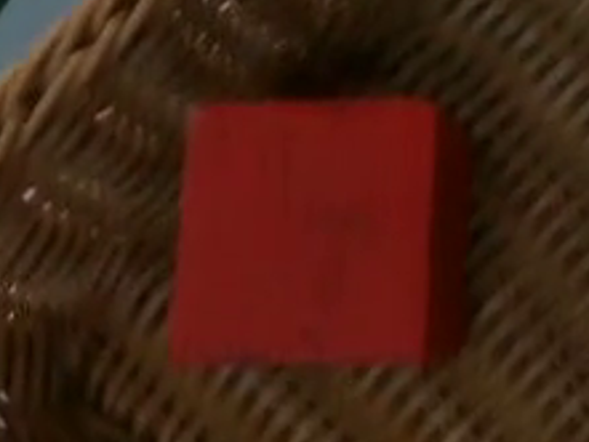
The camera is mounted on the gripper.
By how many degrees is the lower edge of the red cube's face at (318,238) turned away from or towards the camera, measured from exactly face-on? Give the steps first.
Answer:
Normal (right, down, forward): [-0.25, -0.07, -0.97]
Result: 4 degrees towards the camera
